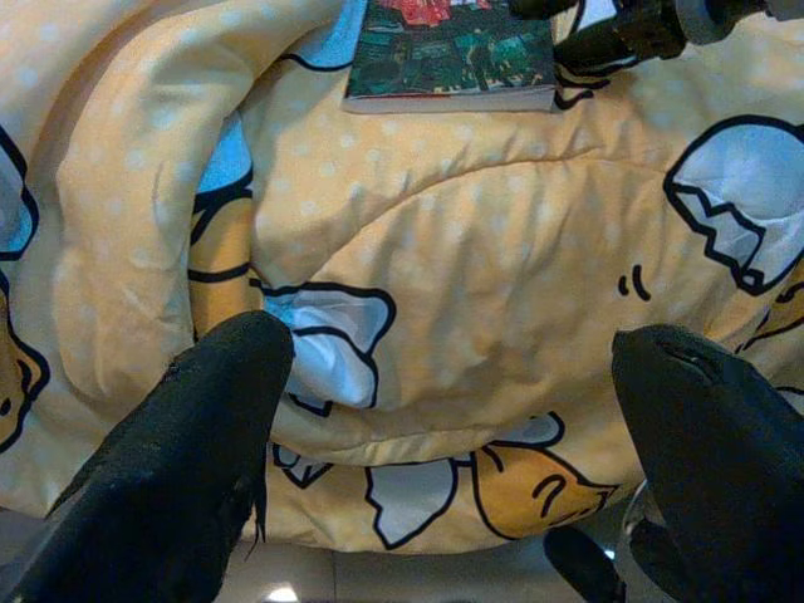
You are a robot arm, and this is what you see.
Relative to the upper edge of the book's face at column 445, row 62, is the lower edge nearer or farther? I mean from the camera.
Nearer
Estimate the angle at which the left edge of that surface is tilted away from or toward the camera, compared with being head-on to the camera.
2 deg away from the camera
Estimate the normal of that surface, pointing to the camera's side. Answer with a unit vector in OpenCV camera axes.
x=-0.08, y=-0.47, z=-0.88
